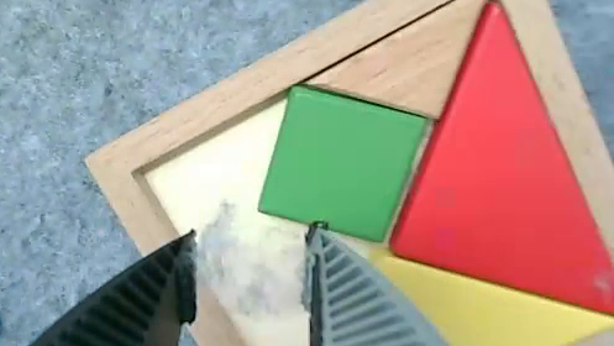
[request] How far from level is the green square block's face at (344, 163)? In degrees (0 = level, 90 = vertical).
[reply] 1 degree
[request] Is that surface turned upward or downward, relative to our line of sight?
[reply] downward
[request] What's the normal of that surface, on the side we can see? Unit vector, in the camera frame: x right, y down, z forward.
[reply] (0.06, 0.25, -0.97)
